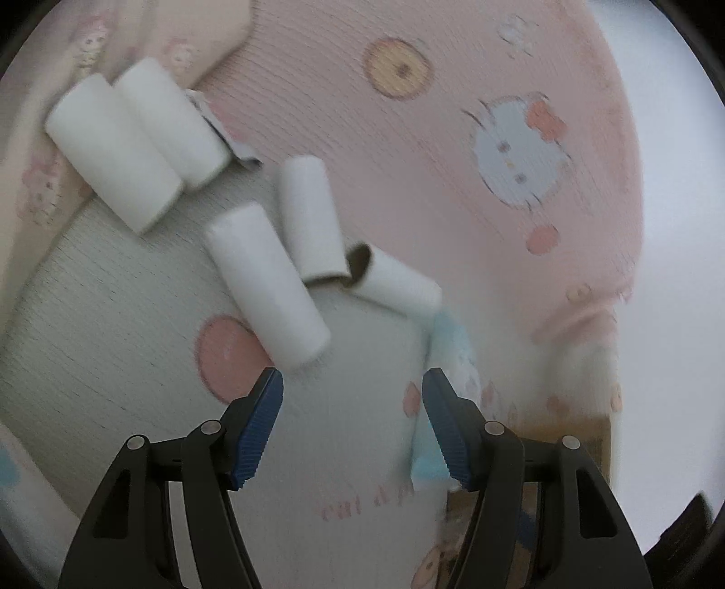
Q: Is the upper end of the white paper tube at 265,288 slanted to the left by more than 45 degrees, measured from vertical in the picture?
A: No
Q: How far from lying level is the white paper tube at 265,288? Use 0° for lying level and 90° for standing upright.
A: 5 degrees
